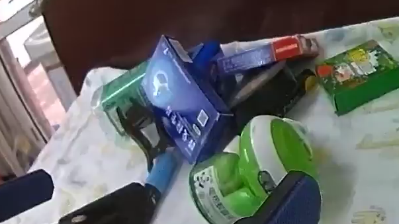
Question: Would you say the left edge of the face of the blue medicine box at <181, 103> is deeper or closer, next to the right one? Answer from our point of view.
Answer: Deeper

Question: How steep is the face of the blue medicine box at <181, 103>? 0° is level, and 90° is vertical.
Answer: 48°

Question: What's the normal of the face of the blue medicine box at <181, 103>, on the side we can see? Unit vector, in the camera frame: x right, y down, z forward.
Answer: x=-0.74, y=-0.04, z=-0.67

